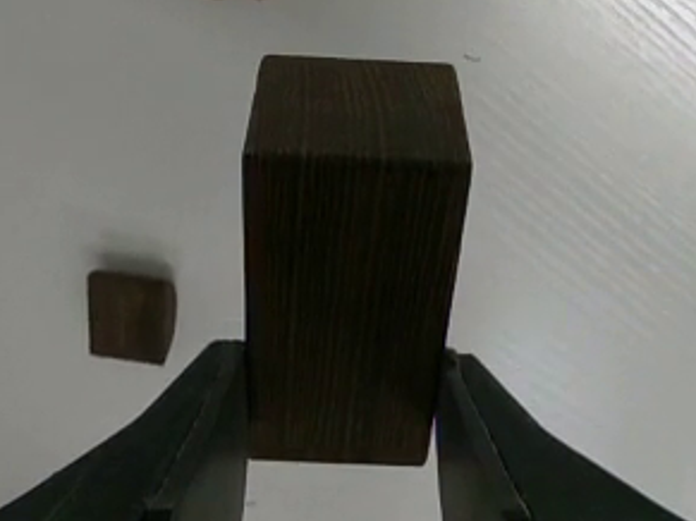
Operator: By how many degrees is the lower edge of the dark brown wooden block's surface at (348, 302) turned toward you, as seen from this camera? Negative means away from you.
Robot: -39
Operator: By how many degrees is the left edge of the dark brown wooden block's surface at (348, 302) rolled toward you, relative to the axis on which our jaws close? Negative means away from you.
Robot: 0
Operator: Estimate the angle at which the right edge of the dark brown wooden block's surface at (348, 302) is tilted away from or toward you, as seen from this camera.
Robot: Away from me by 1°.
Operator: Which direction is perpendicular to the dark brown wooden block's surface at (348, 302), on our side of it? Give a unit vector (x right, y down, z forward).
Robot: (0.01, 0.60, -0.80)
